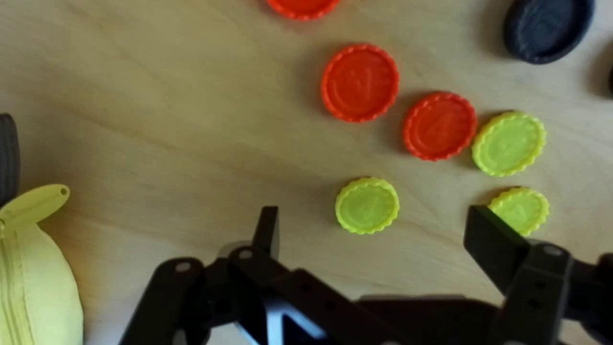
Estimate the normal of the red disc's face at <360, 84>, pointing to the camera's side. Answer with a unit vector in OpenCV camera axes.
x=0.06, y=0.50, z=-0.86
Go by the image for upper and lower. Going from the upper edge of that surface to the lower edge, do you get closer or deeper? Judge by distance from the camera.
deeper
